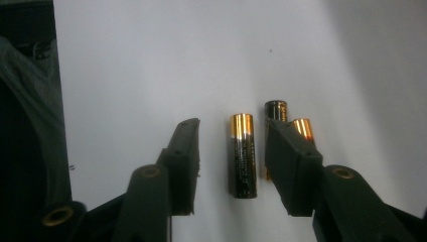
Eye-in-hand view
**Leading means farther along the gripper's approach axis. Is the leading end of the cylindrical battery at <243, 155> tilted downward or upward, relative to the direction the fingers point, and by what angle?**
60° up

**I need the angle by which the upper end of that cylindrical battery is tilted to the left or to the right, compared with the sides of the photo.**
3° left

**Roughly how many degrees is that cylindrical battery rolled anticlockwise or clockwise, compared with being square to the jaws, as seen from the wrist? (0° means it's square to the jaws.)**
2° anticlockwise

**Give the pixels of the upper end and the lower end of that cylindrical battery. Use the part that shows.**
<241, 114> and <246, 198>

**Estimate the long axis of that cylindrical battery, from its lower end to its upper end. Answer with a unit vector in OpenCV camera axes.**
(-0.03, -0.98, 0.20)

